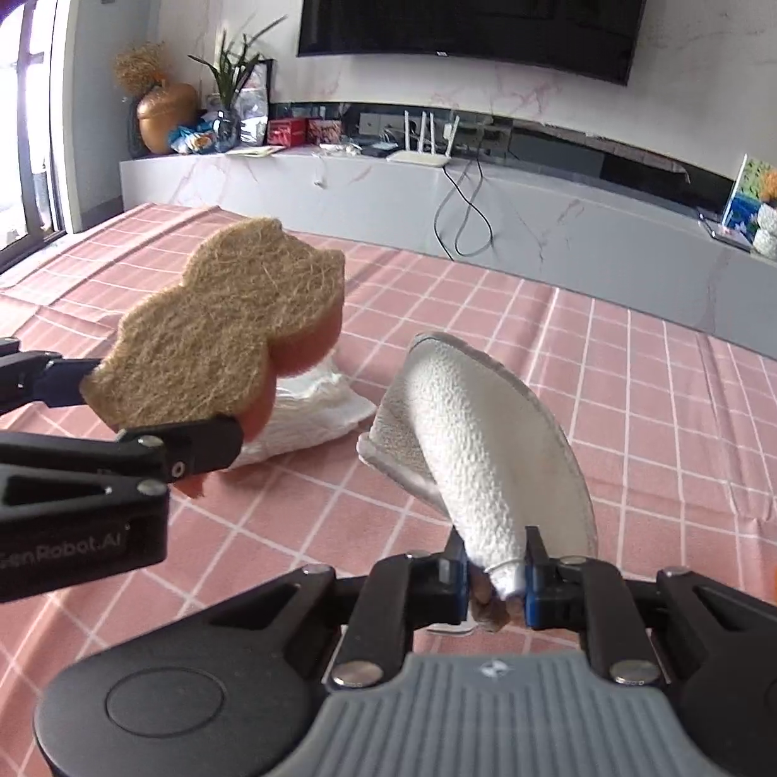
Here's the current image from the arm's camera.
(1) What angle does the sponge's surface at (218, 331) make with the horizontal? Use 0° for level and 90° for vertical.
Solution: 23°.
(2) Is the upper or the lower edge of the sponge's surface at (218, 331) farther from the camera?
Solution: The upper edge.
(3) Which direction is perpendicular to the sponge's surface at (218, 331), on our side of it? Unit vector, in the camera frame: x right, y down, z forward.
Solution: (0.04, -0.49, -0.87)
